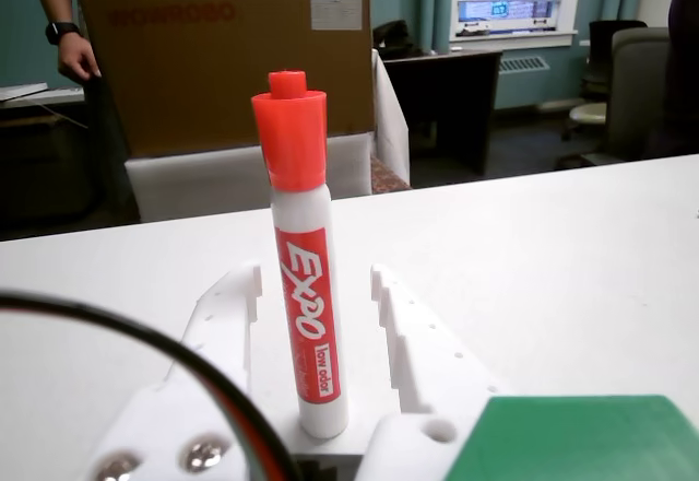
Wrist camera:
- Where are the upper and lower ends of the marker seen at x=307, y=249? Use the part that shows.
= x=287, y=71 and x=326, y=438
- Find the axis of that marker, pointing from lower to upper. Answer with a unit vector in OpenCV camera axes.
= [-0.04, -0.86, -0.51]
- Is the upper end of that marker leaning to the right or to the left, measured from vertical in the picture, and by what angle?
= Left by 6 degrees.
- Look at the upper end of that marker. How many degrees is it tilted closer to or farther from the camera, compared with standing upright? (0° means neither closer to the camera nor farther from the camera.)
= Farther by 2 degrees.
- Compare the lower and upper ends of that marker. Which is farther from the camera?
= Lower.
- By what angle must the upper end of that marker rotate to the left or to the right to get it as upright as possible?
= Turn it left by 1 degree.
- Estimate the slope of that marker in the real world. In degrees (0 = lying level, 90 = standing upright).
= 88 degrees.
